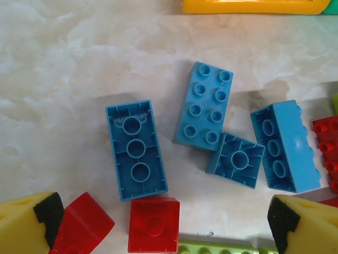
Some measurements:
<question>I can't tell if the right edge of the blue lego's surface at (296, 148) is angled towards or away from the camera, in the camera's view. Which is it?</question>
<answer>away</answer>
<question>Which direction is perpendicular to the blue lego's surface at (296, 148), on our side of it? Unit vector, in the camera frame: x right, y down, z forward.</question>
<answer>x=0.12, y=-0.17, z=-0.98</answer>
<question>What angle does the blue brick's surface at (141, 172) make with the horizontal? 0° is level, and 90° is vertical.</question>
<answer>2 deg</answer>
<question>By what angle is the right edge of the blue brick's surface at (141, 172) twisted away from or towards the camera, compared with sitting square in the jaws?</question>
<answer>away by 5 deg</answer>
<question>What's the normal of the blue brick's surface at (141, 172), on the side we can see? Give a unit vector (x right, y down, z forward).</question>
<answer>x=0.10, y=-0.17, z=-0.98</answer>
